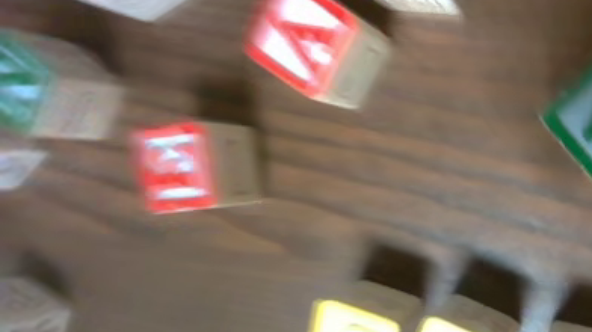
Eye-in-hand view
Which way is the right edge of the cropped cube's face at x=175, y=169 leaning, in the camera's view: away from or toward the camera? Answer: Toward
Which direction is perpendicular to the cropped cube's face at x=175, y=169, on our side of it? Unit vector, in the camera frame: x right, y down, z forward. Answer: [-0.54, 0.02, -0.84]
